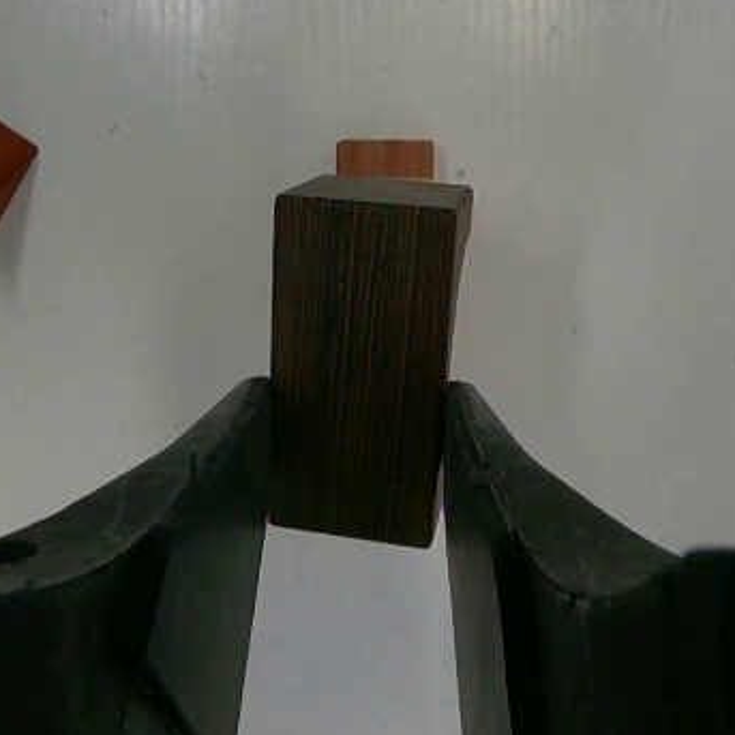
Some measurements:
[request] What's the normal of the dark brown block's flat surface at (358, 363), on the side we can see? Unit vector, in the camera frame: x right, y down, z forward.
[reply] (-0.11, 0.34, -0.94)
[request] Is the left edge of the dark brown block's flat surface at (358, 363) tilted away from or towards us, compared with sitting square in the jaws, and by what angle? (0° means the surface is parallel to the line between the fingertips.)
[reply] 4 deg away
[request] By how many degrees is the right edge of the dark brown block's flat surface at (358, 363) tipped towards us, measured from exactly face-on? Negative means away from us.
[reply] 7
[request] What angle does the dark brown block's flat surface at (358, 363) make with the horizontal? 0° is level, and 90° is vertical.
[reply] 3 deg
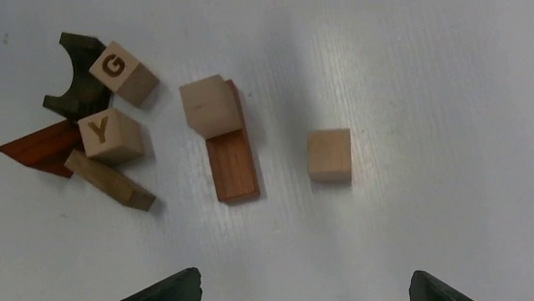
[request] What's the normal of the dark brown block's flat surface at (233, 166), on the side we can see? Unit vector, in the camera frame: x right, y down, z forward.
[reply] (-0.24, -0.27, -0.93)
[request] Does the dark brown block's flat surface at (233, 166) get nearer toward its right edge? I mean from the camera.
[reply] yep
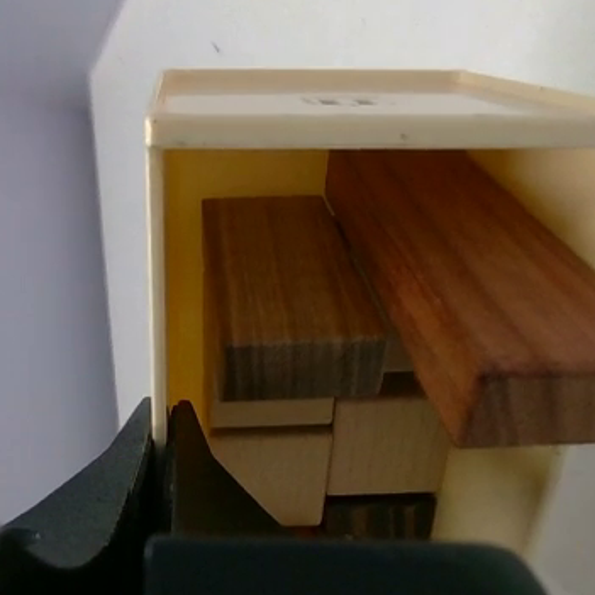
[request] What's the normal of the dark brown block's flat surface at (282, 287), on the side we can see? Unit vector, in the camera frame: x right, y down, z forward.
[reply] (0.06, -0.85, -0.53)
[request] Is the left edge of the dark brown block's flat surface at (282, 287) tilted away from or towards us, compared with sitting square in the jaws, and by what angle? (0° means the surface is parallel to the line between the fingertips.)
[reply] 1 deg away
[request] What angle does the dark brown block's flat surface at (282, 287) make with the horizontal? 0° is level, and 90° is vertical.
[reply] 74 deg
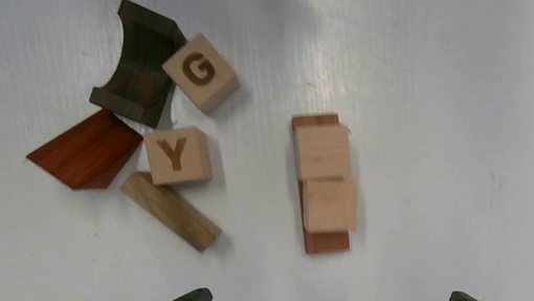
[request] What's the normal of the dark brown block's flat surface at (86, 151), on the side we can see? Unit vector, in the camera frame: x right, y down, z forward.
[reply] (0.40, -0.60, -0.69)
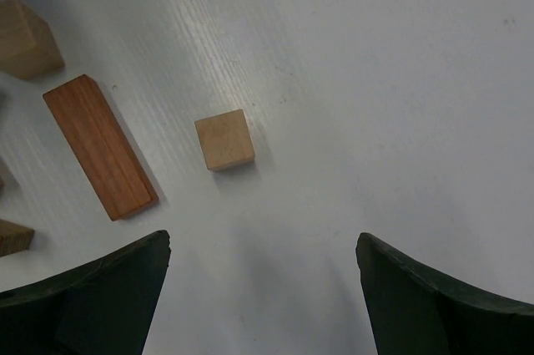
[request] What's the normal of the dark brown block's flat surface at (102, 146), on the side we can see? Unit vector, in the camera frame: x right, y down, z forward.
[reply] (0.05, -0.02, -1.00)
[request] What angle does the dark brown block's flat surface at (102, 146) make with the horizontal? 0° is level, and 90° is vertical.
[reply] 1 deg
